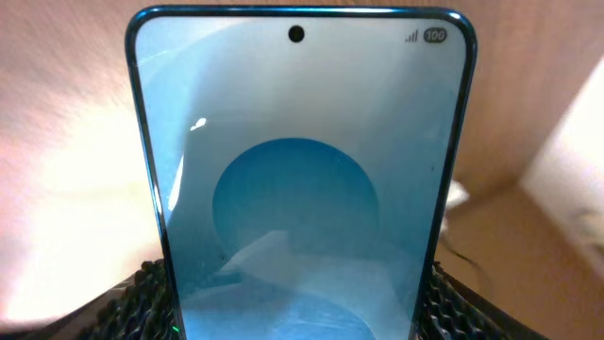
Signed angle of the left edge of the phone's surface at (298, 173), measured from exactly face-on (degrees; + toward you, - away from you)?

-2

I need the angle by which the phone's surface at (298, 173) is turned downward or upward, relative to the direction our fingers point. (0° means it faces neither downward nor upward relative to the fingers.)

5 degrees upward

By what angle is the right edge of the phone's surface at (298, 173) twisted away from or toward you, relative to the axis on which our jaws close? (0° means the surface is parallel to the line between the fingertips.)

1 degree toward me

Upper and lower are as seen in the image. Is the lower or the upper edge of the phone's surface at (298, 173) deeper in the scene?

The lower edge

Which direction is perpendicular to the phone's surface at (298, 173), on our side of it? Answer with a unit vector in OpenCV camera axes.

(-0.02, 0.36, -0.93)

